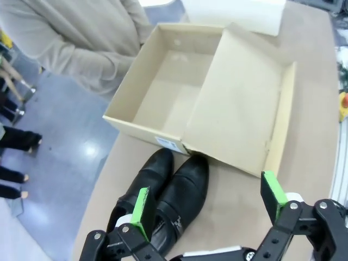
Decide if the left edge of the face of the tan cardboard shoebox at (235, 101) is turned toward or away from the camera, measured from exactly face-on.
Toward the camera
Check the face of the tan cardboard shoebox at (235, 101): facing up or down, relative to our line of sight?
Up
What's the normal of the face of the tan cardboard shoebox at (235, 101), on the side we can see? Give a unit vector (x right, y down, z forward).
(0.28, -0.15, -0.95)
